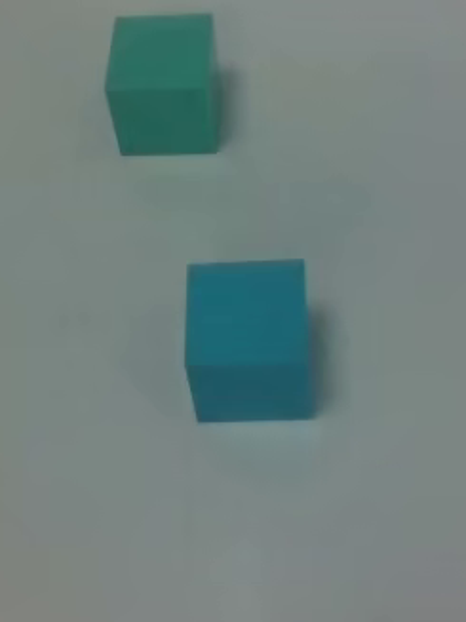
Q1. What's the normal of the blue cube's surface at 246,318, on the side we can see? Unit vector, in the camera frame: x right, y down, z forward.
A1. (-0.08, -0.50, -0.86)

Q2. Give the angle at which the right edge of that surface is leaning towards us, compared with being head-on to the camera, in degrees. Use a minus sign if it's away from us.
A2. 4

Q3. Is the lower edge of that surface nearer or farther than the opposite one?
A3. nearer

